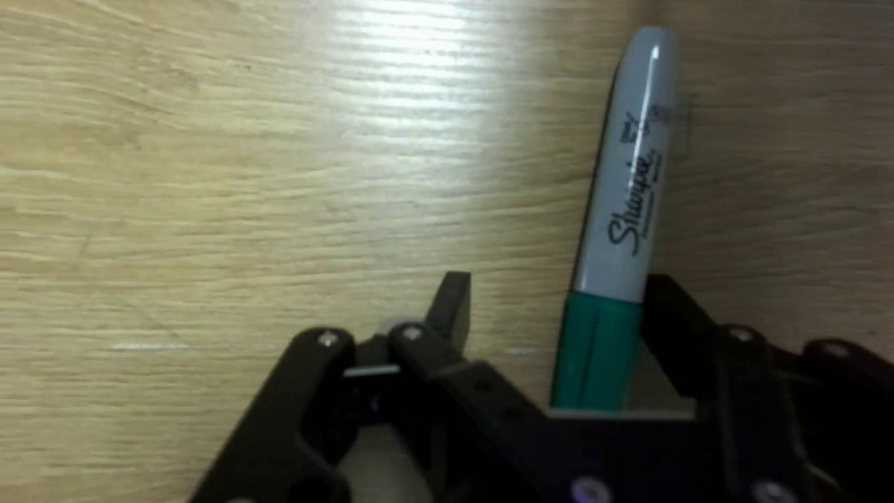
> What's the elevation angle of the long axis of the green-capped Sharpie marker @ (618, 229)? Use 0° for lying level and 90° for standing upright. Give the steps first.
Ends: lower (586, 417); upper (653, 27)
Axis, upper to lower (right, down, forward): [-0.16, 0.99, 0.03]
Up: [0.07, 0.02, -1.00]
Result: 1°.
